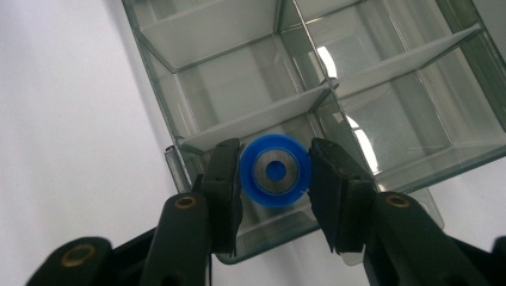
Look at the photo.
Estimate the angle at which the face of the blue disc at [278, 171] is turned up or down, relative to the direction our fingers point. up by 14°
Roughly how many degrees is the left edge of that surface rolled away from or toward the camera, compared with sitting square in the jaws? 0°
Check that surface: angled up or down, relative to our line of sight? down
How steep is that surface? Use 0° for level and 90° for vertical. 10°
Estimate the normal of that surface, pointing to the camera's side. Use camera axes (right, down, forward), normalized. [0.02, 0.07, -1.00]
